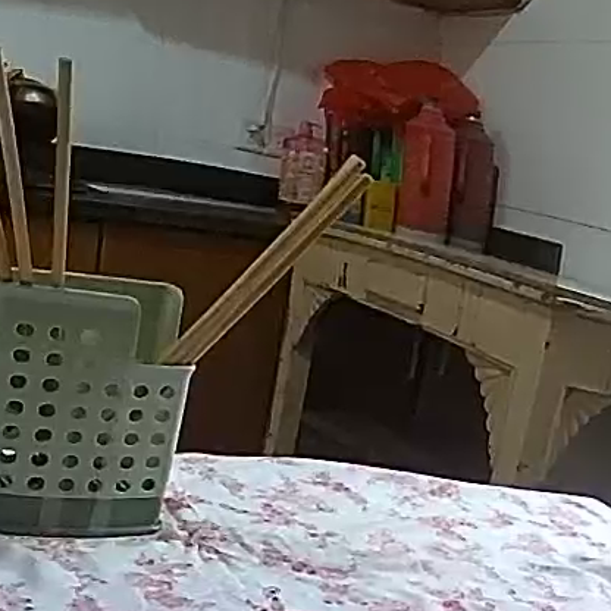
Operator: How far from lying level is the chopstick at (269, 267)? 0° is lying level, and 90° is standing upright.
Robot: 57 deg
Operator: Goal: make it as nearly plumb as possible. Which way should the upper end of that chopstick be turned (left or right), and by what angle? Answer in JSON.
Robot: {"turn": "left", "degrees": 33}
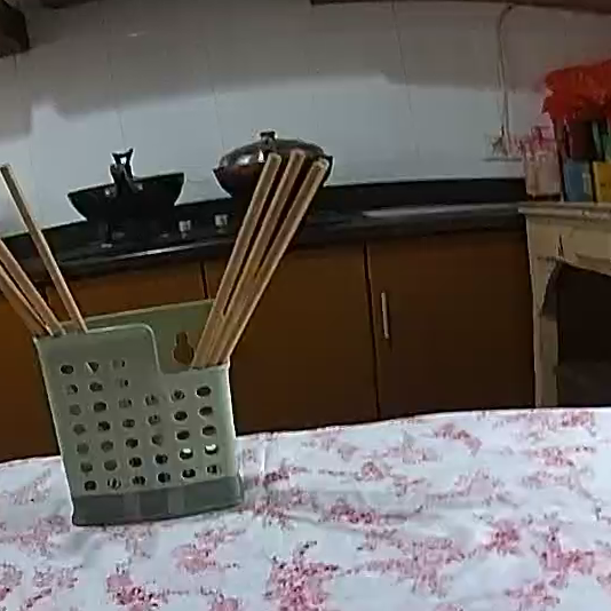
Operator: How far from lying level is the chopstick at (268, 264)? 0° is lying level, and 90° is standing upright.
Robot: 55 deg
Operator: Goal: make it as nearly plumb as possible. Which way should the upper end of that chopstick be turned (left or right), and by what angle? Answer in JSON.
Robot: {"turn": "left", "degrees": 33}
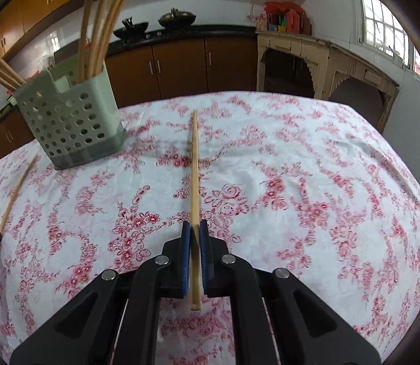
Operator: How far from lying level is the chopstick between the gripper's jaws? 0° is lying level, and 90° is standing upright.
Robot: 1 deg
